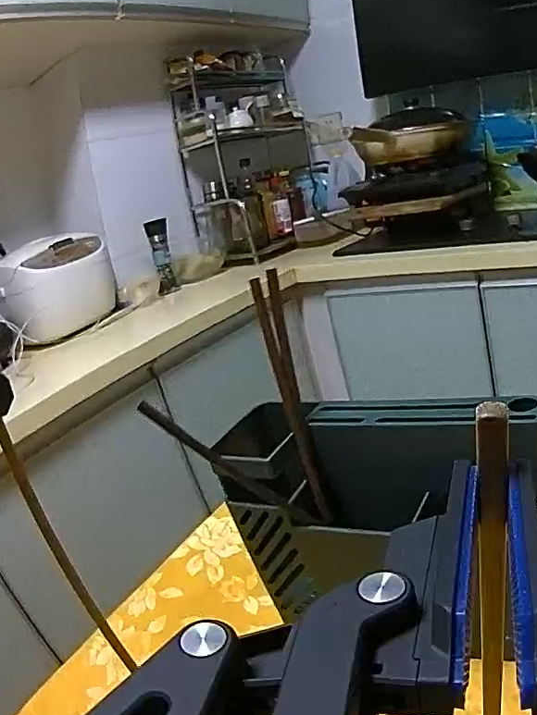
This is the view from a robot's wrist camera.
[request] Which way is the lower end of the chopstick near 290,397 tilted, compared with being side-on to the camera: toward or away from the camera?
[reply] away
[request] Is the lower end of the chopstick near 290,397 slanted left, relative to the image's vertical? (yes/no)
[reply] no
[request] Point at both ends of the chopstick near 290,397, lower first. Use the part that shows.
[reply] 327,522 and 261,270
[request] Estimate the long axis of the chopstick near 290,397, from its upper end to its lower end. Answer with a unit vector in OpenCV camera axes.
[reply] (0.24, 0.97, 0.08)
